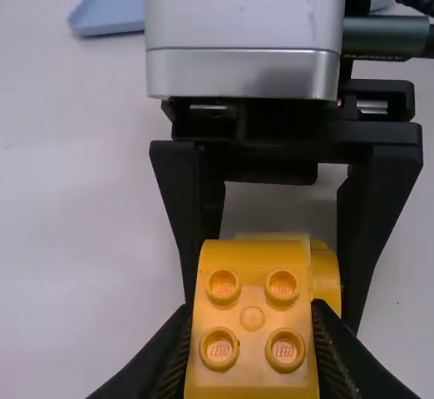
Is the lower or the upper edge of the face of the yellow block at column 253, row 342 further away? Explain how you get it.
Normal (right, down, forward): [-0.08, -0.54, -0.84]
Result: upper
